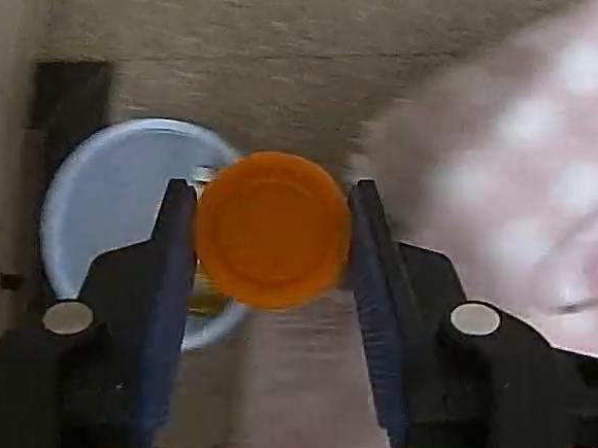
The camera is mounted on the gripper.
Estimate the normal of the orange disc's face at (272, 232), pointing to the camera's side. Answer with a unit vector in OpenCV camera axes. (0.00, 0.10, -0.99)
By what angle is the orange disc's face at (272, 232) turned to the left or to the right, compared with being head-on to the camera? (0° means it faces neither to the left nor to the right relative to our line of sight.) left by 2 degrees
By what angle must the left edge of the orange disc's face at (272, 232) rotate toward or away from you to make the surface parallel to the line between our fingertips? turn it toward me by 2 degrees
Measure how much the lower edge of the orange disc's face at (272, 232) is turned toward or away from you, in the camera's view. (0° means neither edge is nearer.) away by 7 degrees
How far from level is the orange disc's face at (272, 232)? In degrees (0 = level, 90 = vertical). 12 degrees
